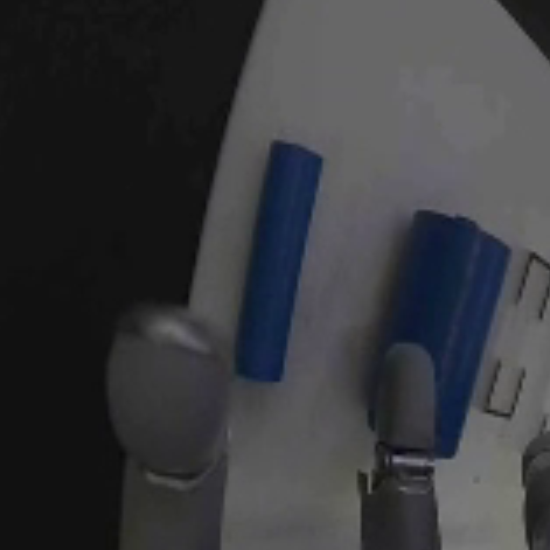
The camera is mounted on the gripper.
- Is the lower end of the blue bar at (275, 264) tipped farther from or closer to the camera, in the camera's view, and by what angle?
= 1° farther.
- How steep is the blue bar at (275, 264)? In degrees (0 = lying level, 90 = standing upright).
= 1°.
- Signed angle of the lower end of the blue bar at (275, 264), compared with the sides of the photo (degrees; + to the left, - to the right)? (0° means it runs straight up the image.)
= 11
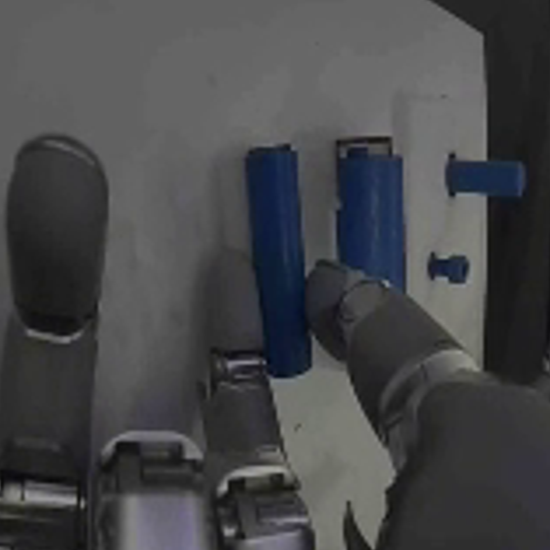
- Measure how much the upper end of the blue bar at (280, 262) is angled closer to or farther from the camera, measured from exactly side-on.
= 8° closer.
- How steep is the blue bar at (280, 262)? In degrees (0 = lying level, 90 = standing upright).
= 1°.
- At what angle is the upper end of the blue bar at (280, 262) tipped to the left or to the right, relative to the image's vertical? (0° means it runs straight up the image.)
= 6° left.
